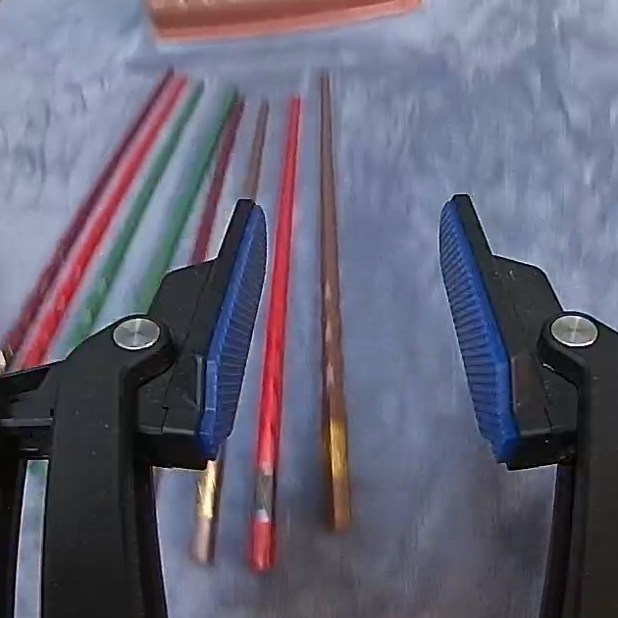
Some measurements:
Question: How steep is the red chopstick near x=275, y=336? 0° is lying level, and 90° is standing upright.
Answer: 0°.

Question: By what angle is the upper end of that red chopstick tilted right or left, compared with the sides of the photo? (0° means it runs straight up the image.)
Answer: Right by 4°.

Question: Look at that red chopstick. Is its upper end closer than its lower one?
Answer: No.

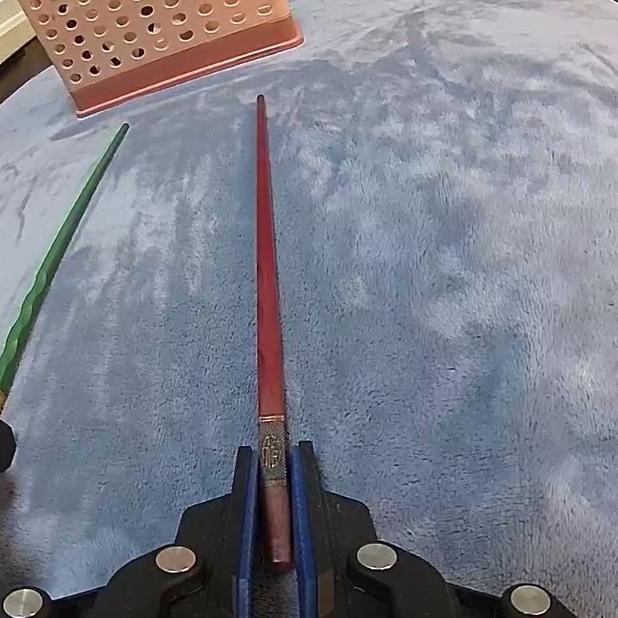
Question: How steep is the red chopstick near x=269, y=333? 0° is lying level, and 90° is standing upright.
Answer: 1°.

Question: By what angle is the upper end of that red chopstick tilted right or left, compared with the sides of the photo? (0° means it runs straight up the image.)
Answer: Left by 2°.

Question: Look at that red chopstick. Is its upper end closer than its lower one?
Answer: No.

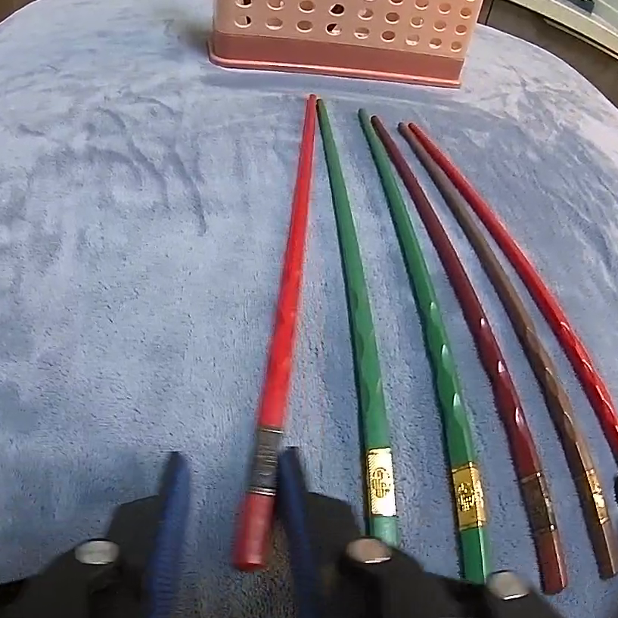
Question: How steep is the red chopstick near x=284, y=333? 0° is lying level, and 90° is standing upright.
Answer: 0°.

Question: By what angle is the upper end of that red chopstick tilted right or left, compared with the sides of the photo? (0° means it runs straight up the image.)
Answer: Right by 8°.

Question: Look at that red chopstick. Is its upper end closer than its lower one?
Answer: No.

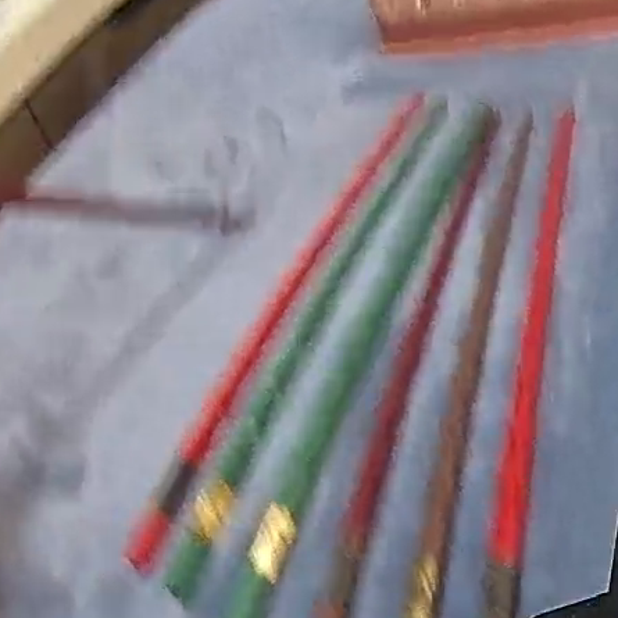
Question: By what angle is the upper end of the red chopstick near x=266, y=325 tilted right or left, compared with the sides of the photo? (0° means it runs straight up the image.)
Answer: Right by 31°.

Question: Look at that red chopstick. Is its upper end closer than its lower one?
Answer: No.

